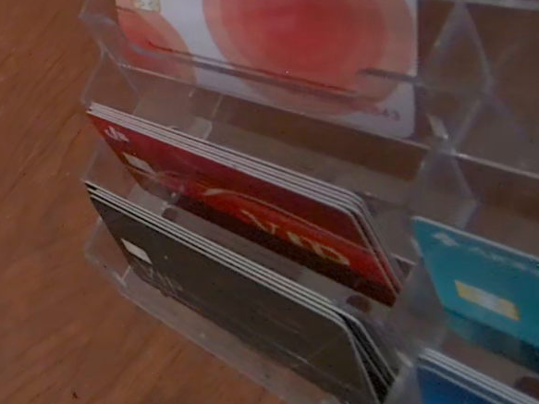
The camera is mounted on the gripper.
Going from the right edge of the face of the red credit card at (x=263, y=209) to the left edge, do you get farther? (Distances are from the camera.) yes
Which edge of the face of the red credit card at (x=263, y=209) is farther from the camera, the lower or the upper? the lower edge
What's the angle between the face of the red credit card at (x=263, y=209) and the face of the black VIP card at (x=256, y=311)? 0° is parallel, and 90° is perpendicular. 7 degrees
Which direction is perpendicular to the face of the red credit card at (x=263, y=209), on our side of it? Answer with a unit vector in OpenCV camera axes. (-0.53, 0.78, -0.34)
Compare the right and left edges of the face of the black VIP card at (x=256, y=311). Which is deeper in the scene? the left edge
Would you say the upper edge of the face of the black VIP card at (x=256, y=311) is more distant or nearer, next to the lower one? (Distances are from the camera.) nearer
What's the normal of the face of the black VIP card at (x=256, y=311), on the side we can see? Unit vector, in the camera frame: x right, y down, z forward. (-0.55, 0.71, -0.44)
